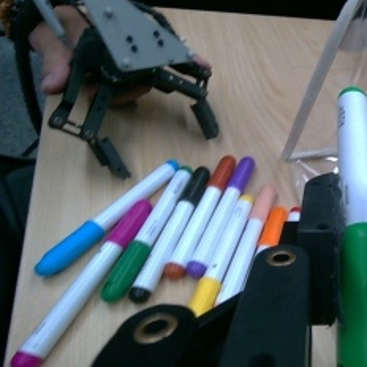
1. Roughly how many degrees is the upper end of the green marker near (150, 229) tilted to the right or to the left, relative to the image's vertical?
31° right
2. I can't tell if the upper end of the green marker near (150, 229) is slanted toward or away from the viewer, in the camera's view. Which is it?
away
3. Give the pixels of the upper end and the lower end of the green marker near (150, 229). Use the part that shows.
(187, 167) and (107, 301)
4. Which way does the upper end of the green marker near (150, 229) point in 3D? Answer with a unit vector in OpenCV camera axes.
(0.39, -0.73, 0.56)
